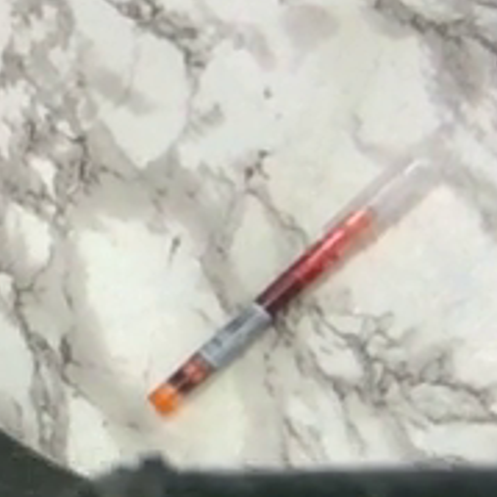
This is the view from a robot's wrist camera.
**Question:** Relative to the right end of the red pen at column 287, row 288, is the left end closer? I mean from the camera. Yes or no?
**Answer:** yes

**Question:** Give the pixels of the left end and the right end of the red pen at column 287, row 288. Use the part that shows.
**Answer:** column 156, row 408 and column 427, row 159

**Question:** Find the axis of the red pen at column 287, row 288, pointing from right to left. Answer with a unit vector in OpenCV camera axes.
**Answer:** [-0.69, 0.70, -0.16]

